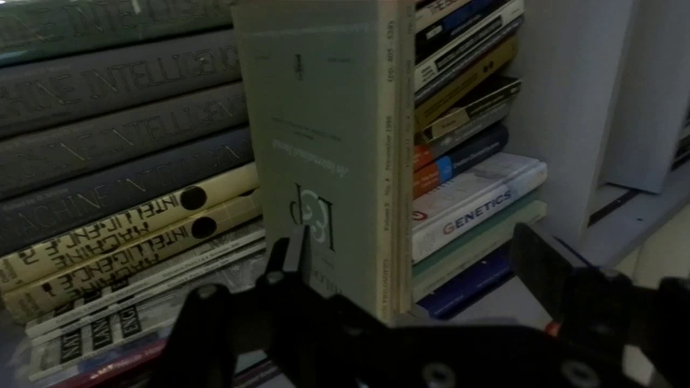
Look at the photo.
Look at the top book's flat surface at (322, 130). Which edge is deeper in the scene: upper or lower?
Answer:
The lower edge.
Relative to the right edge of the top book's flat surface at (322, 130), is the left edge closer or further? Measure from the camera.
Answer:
Further.
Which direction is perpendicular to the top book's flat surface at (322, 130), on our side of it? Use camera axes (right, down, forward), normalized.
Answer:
x=-0.78, y=0.27, z=-0.57
